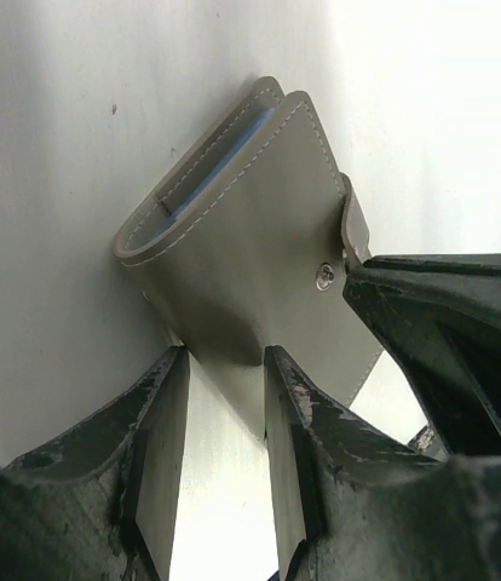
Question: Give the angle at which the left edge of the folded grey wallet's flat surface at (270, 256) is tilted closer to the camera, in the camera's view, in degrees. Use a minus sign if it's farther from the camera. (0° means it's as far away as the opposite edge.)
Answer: 43

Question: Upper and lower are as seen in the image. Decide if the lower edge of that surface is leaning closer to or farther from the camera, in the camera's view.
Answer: farther from the camera

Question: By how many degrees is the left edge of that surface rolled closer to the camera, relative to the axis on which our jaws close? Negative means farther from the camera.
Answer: 38

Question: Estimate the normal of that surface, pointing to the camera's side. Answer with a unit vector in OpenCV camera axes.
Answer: (0.65, 0.23, -0.73)

